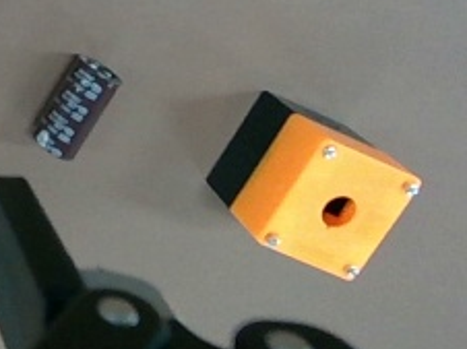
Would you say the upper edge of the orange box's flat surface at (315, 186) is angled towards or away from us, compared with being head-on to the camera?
Towards.
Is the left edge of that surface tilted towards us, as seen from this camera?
Yes.
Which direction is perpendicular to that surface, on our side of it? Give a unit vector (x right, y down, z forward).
[0.46, 0.49, -0.74]
